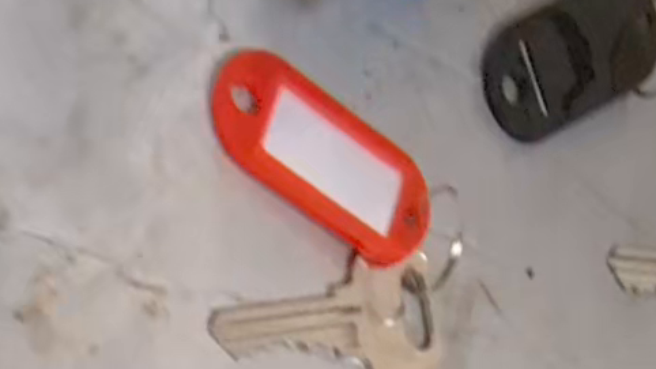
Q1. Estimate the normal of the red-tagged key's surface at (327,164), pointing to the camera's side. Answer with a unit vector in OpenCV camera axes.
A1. [0.50, -0.51, -0.70]

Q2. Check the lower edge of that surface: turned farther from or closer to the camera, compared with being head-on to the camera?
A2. Closer

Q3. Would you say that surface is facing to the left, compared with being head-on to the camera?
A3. Nope

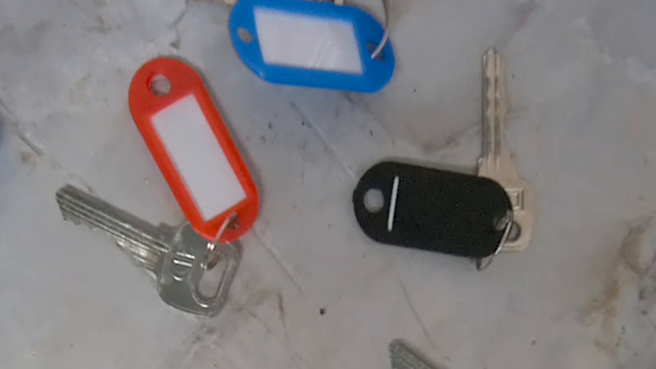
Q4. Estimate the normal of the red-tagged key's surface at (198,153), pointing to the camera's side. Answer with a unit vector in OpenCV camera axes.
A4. [0.10, -0.30, -0.95]

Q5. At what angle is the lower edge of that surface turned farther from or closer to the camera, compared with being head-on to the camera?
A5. Closer by 19°

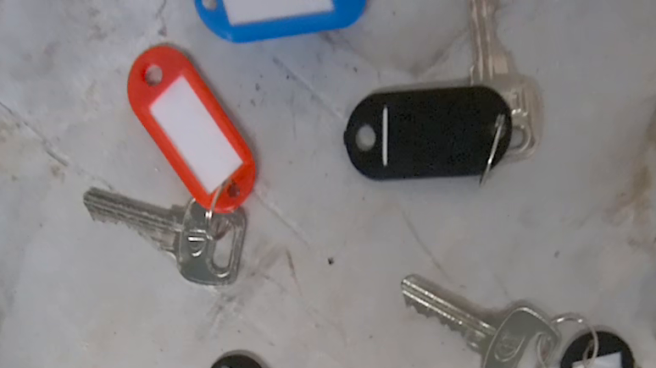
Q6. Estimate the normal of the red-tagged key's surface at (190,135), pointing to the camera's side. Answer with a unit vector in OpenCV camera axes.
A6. [-0.14, -0.27, -0.95]

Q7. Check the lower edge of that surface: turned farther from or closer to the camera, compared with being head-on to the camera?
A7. Closer

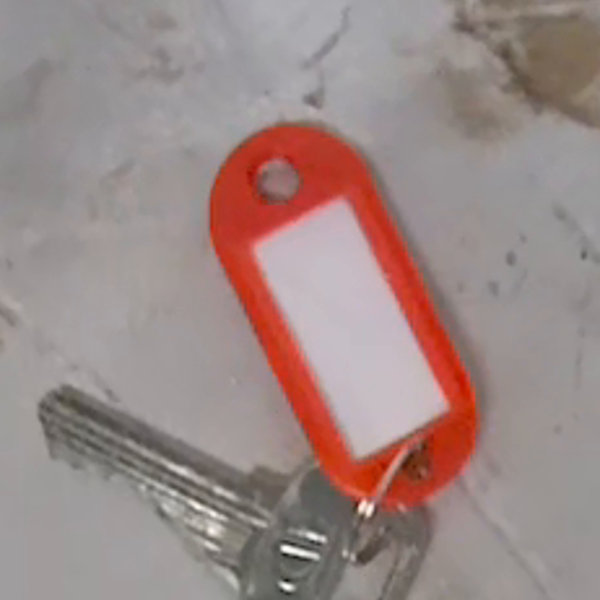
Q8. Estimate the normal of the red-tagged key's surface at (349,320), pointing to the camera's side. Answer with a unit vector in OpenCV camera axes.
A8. [-0.09, -0.40, -0.91]

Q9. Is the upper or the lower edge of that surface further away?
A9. Upper

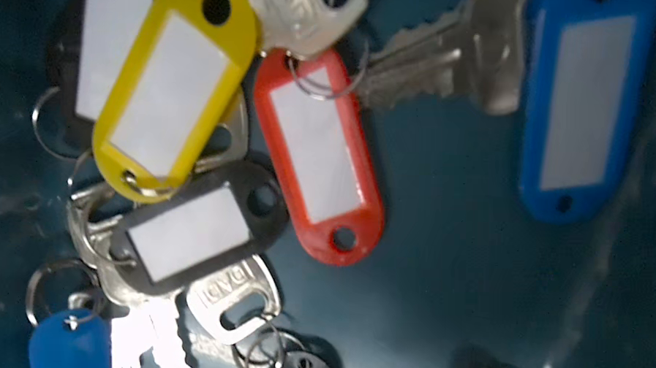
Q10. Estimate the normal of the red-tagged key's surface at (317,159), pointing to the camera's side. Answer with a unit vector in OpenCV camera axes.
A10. [-0.07, 0.12, -0.99]

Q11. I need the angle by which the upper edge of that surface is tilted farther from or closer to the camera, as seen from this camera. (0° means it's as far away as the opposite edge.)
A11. Closer by 4°

